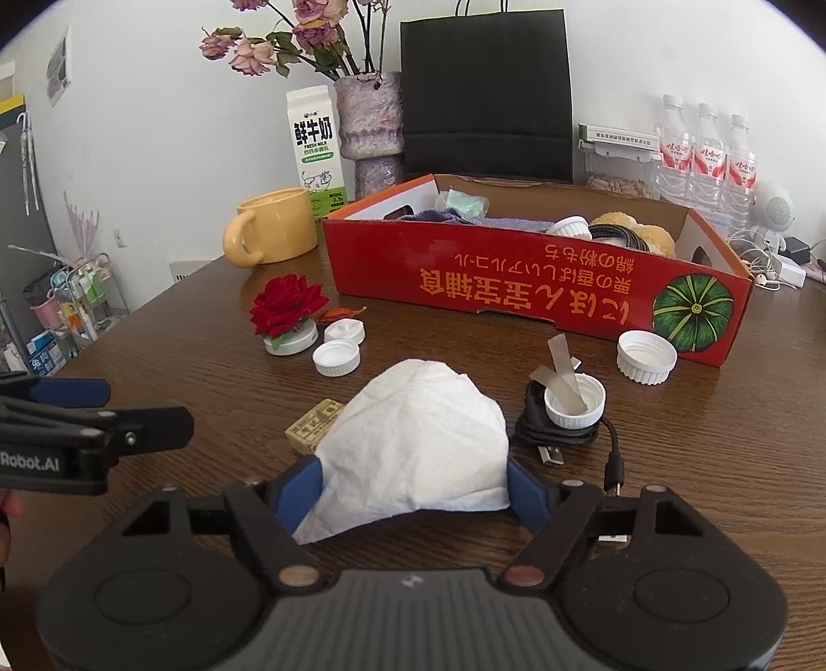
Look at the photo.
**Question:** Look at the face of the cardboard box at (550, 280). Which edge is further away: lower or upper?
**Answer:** lower

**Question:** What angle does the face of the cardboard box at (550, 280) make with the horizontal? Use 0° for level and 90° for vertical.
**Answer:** 88°

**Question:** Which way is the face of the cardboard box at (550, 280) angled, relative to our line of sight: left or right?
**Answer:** left

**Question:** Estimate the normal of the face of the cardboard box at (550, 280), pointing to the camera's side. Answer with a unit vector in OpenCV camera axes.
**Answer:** (-0.44, 0.54, -0.72)

